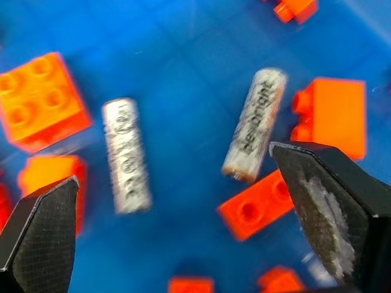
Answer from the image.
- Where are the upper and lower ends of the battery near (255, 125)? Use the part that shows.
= (273, 67) and (239, 179)
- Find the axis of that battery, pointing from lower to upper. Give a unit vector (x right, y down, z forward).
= [0.31, -0.90, 0.29]
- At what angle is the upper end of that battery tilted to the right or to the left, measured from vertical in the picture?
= 17° right
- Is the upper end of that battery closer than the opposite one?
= no
